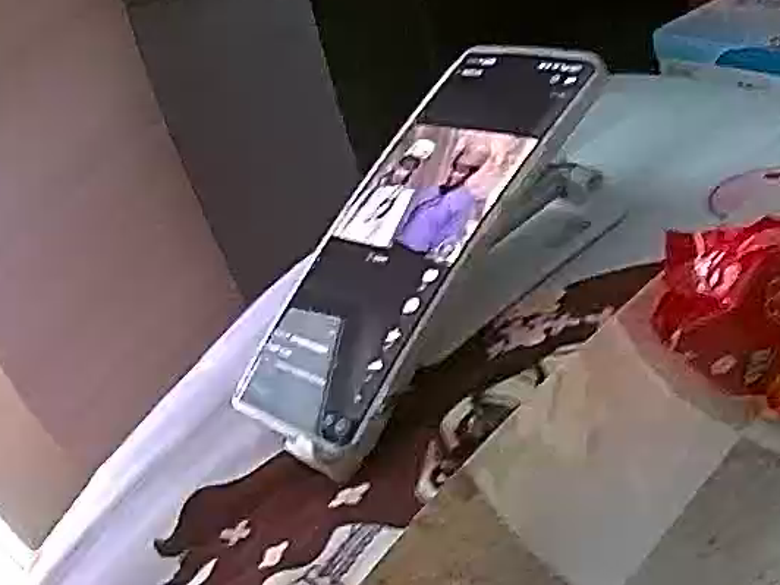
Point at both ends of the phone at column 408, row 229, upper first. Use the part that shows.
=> column 560, row 30 and column 281, row 446
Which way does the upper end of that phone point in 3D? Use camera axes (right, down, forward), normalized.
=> [0.51, -0.83, 0.22]
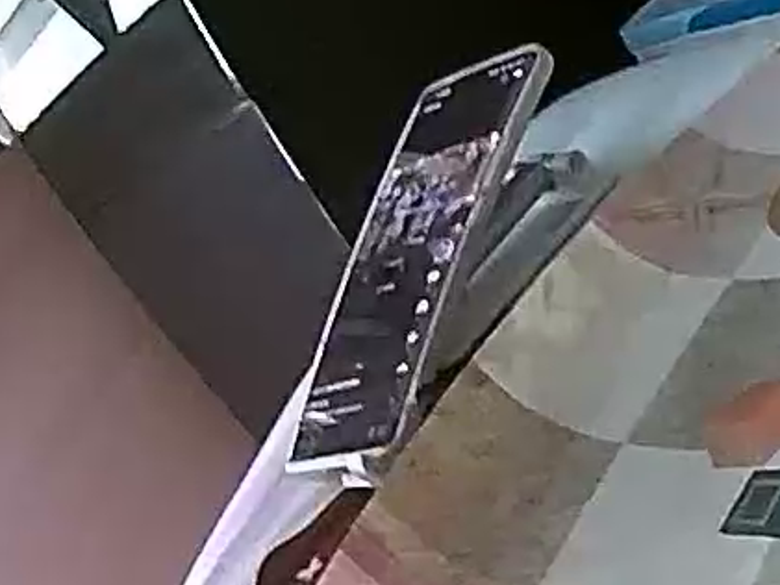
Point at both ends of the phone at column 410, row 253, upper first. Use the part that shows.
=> column 512, row 36 and column 333, row 481
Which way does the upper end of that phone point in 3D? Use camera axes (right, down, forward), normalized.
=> [0.31, -0.89, 0.32]
